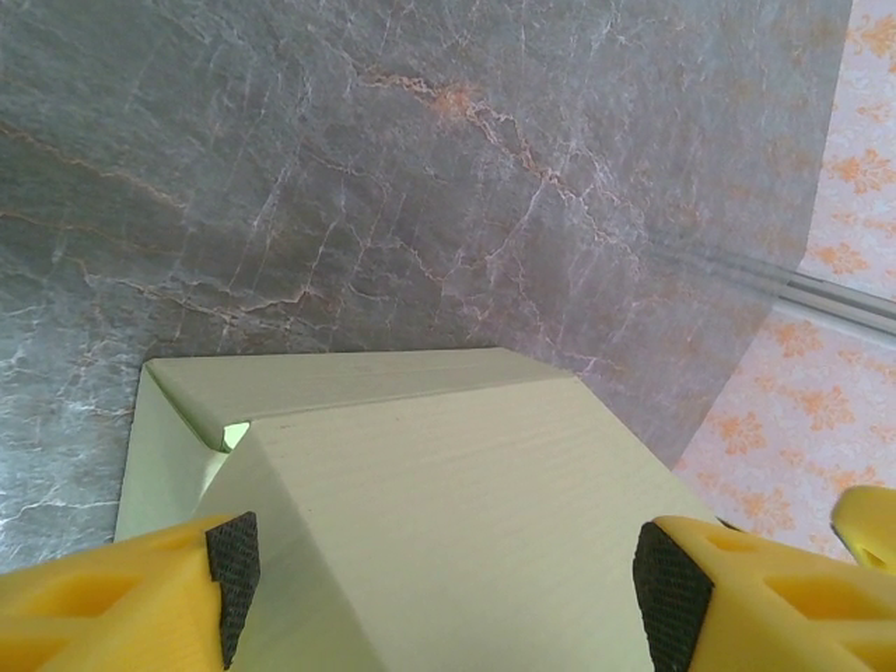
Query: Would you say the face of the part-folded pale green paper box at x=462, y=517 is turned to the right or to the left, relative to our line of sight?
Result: right
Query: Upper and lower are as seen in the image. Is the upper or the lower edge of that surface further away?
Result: upper
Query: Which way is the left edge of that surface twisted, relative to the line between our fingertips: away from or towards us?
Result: towards
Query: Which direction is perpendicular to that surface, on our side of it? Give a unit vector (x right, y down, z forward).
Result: (0.48, -0.78, -0.41)
